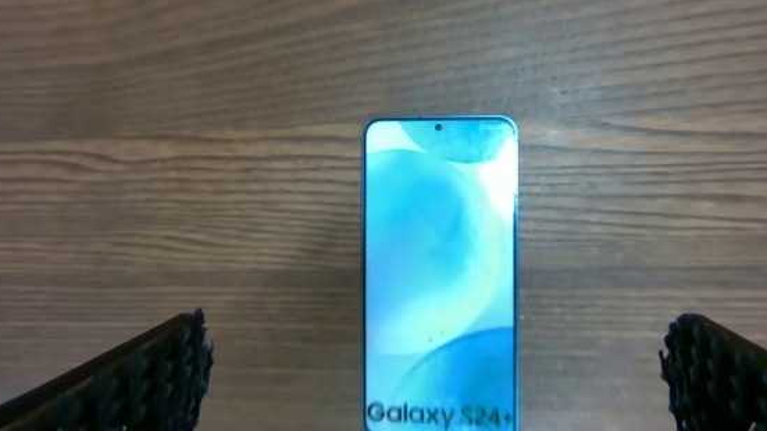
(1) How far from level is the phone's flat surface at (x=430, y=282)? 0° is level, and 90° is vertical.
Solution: 1 degree.
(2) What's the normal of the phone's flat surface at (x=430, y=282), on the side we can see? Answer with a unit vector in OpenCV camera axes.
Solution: (-0.18, 0.05, -0.98)
